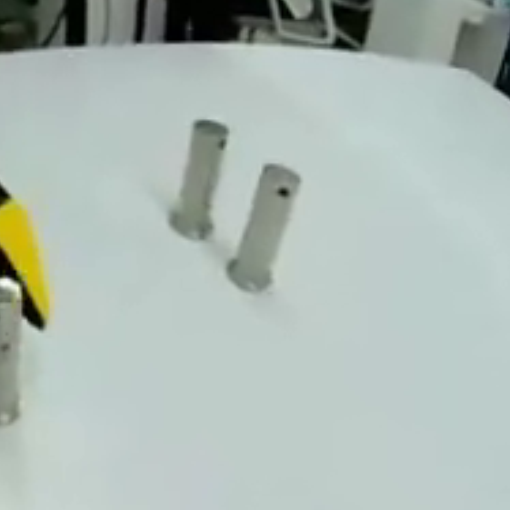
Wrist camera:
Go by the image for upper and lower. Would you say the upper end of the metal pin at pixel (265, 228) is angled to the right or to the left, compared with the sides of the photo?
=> to the right
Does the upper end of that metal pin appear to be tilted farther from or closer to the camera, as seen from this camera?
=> closer to the camera
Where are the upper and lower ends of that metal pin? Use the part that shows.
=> (283, 166) and (244, 289)
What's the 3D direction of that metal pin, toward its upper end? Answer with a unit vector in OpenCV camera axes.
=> (0.29, -0.78, -0.55)
